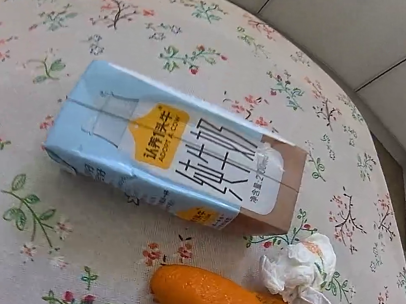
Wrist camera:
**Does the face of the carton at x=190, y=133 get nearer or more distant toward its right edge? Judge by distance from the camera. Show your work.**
Normal (right, down, forward): [0.30, -0.28, -0.91]
Result: more distant

